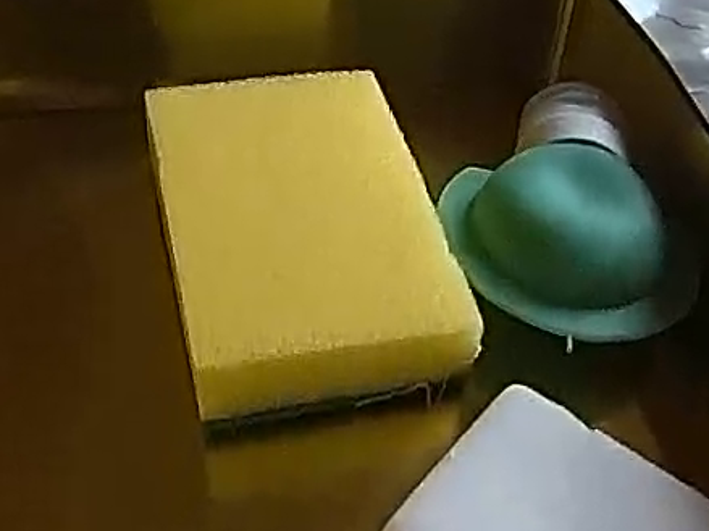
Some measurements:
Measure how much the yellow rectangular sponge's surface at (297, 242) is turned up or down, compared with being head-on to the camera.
up by 42°

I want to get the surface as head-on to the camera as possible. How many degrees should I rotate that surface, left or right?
turn it left by 5°

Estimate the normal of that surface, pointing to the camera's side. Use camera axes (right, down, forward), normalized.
x=0.10, y=-0.65, z=-0.75

